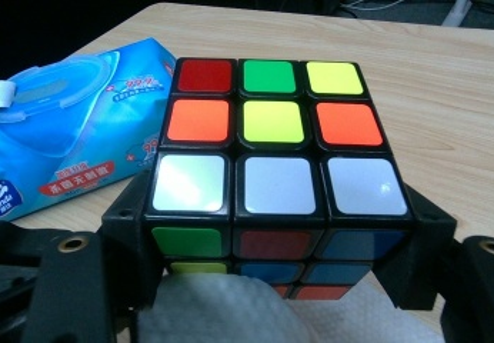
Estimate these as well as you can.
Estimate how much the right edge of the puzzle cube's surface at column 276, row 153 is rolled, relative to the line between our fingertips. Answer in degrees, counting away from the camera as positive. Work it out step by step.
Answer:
Normal (right, down, forward): (0.05, -0.56, -0.83)
Line between the fingertips: (1.00, 0.01, 0.06)
Result: 0
